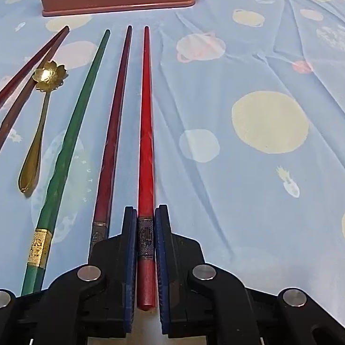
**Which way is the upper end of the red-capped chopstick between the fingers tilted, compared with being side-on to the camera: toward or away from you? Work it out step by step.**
Ends: upper (146, 26); lower (146, 310)
Axis, lower to upper (right, down, forward): x=-0.06, y=-0.76, z=0.64
Result: away

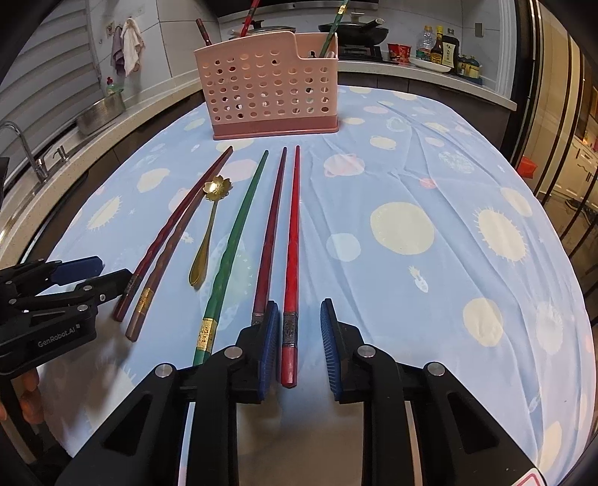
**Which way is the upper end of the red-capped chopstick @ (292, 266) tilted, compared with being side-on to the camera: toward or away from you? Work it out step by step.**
Ends: upper (298, 145); lower (288, 387)
Axis, lower to upper (right, down, forward): x=0.02, y=-0.75, z=0.66
Result: away

